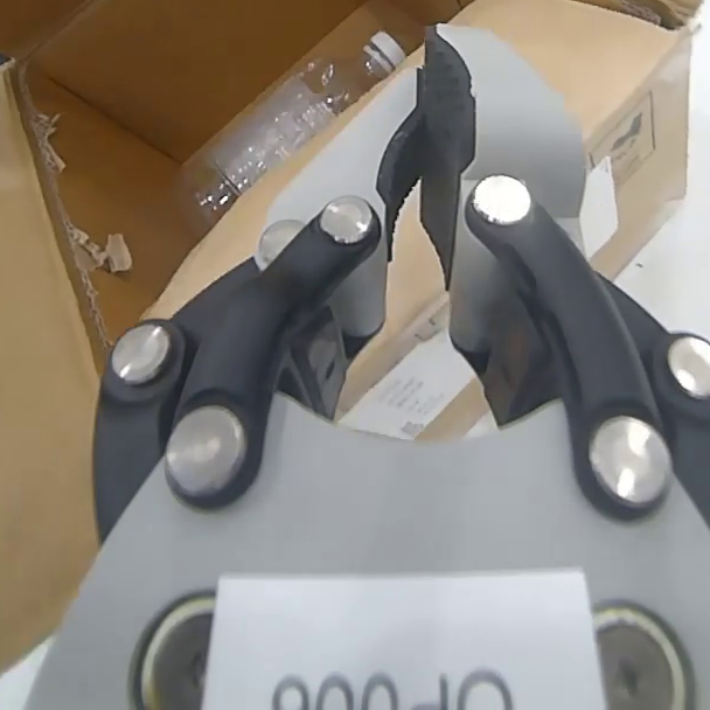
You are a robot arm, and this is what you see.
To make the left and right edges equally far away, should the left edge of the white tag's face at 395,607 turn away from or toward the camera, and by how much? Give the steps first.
Normal (right, down, forward): x=-0.05, y=-0.58, z=-0.82
Result: turn it 1 deg toward the camera
